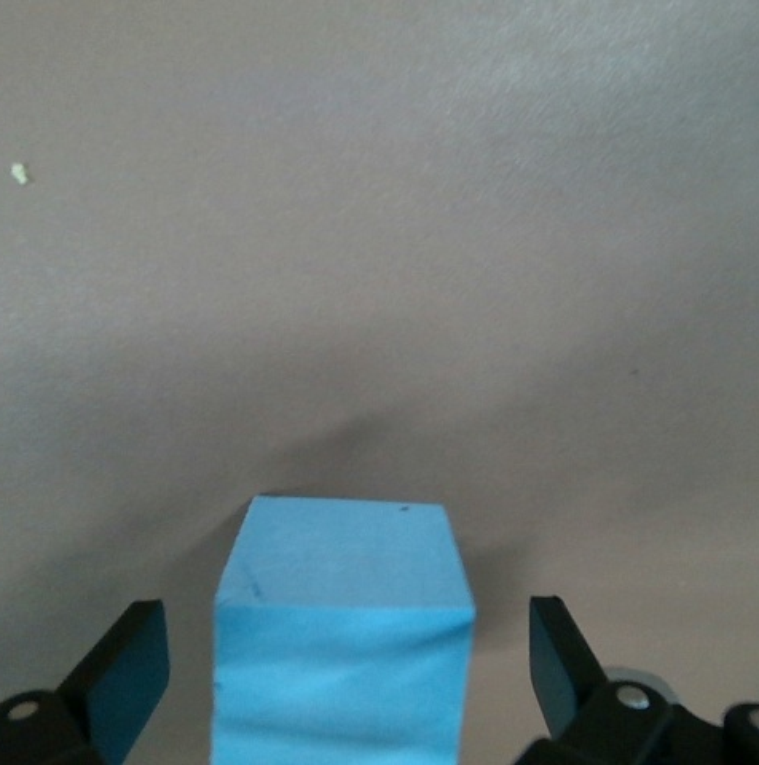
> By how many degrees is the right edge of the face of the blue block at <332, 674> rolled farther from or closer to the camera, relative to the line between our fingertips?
farther from the camera by 4 deg
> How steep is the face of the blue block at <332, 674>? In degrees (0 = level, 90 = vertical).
3 deg
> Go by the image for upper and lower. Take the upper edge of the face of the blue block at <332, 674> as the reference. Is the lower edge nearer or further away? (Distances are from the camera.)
further away
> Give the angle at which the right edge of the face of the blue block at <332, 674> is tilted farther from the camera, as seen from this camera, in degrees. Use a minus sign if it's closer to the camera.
0
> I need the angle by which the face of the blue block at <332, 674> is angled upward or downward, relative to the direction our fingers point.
downward by 3 deg
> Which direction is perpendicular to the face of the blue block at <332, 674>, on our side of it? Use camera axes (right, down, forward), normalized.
(0.07, 0.17, -0.98)
